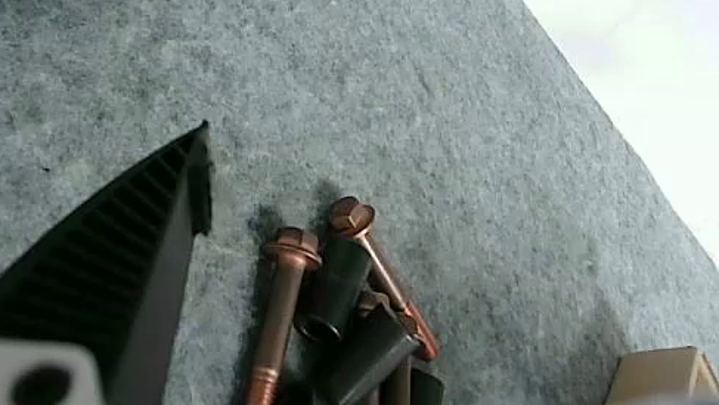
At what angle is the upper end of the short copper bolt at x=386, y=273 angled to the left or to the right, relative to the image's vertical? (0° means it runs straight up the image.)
to the left by 32°
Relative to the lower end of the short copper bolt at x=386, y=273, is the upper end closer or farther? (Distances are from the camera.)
closer
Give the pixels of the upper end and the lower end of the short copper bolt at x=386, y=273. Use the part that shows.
x=340, y=198 and x=437, y=356
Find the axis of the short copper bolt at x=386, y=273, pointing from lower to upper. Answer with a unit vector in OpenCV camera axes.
x=-0.45, y=-0.74, z=-0.49
